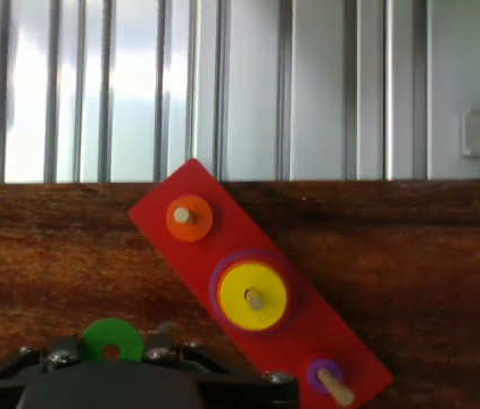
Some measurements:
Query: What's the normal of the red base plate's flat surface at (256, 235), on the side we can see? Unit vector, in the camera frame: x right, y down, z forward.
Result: [0.02, -0.02, -1.00]
